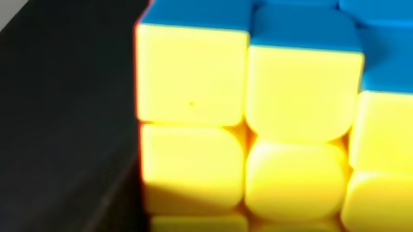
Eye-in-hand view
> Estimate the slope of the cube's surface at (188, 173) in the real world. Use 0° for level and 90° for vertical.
45 degrees
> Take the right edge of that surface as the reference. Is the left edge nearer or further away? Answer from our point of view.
Further away
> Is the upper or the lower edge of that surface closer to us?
Upper
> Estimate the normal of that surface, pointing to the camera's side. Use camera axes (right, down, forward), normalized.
x=-0.14, y=0.57, z=-0.81
